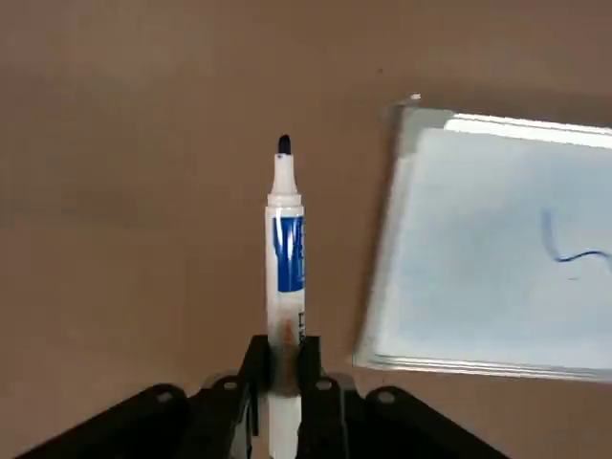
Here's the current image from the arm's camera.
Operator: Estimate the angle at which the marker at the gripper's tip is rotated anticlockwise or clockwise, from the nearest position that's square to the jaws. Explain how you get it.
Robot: Ends: upper 284,135; lower 285,458
Axis, lower to upper (right, down, forward): [0.00, -1.00, -0.03]
Fingers: [0.02, -0.11, 0.99]
Result: 0°.
